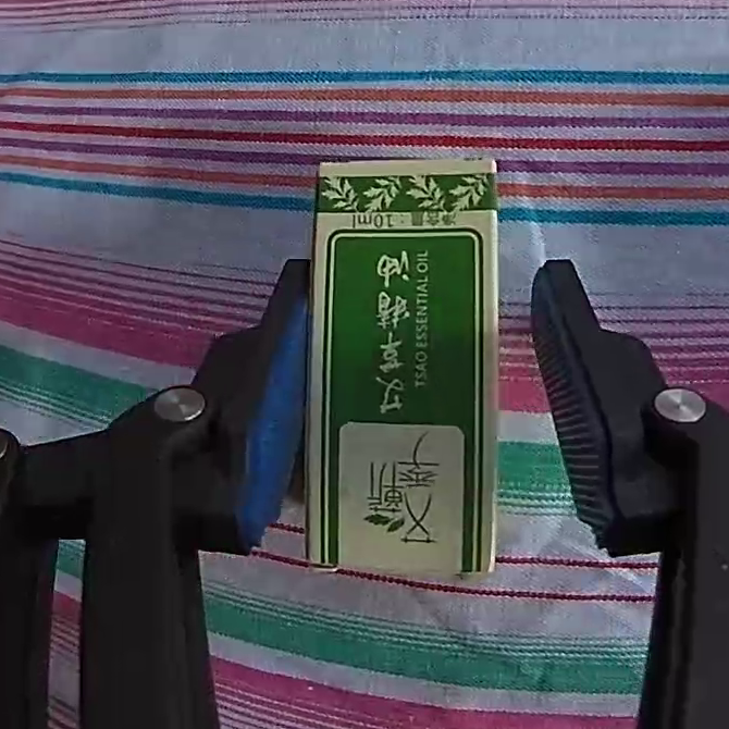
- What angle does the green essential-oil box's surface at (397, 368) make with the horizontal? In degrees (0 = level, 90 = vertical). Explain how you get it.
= Normal (right, down, forward): [-0.19, 0.00, -0.98]
Up: [-0.28, 0.03, -0.96]
Result: 5 deg
